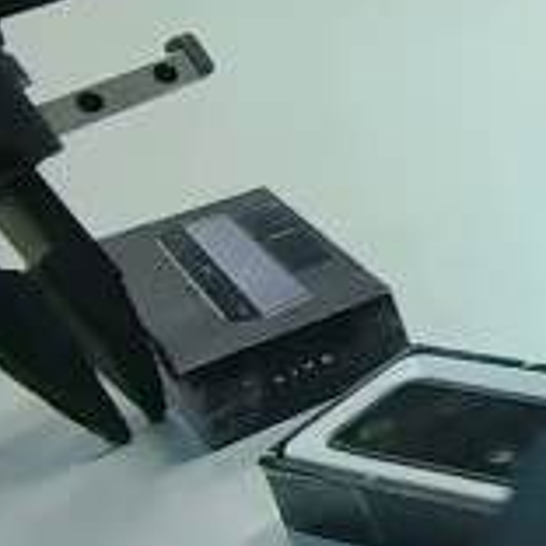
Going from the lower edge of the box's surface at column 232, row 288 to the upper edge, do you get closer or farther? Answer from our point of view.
farther
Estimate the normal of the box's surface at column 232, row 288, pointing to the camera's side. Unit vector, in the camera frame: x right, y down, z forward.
(-0.28, -0.85, -0.44)
